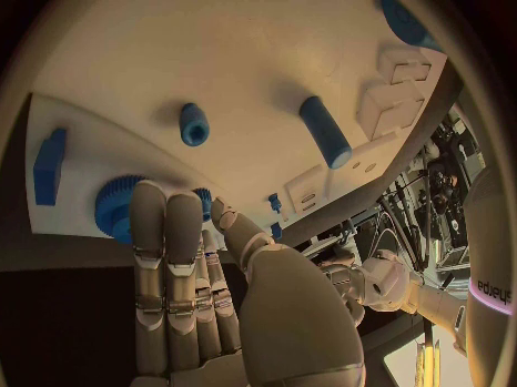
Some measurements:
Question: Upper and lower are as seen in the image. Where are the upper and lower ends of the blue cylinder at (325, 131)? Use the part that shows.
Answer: (303, 102) and (345, 163)

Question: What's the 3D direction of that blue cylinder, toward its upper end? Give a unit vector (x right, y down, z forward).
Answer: x=-0.42, y=-0.80, z=0.44

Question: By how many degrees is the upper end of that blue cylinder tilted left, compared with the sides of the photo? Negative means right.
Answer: 34

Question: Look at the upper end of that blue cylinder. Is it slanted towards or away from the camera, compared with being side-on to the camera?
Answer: Away from the camera

